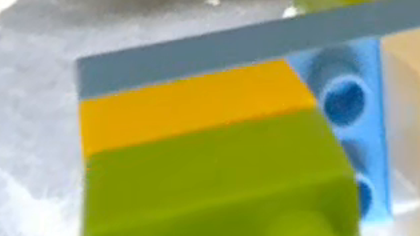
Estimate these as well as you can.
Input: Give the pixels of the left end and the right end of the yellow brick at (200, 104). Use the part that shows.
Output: (80, 129) and (311, 80)
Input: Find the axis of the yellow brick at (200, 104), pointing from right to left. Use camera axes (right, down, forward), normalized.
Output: (-0.98, 0.17, -0.09)
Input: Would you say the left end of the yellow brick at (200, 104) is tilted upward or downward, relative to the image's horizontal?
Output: down
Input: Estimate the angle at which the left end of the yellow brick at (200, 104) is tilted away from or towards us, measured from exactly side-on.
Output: towards by 5 degrees
